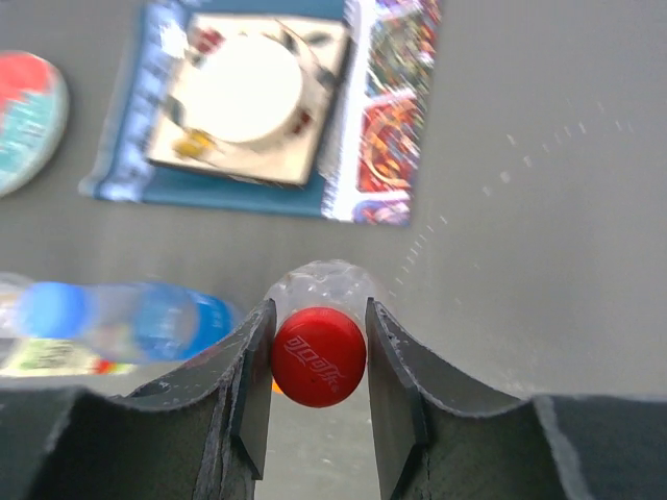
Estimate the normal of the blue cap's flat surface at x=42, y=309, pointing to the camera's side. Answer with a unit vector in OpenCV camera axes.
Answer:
[-0.15, -0.26, -0.95]
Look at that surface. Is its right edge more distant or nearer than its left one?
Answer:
Nearer.
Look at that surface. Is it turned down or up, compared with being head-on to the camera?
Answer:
Up.
